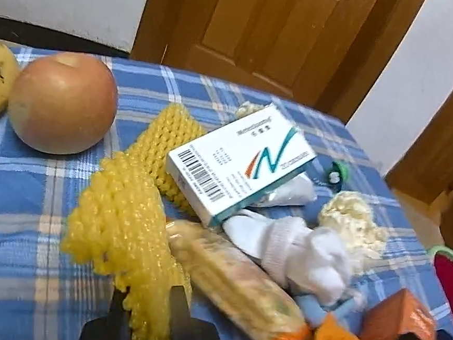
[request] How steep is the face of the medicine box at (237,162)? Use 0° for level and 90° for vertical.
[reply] 23 deg
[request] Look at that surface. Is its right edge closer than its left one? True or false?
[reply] false
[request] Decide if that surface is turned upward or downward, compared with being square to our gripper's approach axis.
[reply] up
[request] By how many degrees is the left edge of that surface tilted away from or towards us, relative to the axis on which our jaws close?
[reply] away by 1 deg
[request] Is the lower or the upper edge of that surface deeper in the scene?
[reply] upper
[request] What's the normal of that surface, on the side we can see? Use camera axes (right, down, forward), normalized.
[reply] [0.20, -0.50, -0.84]
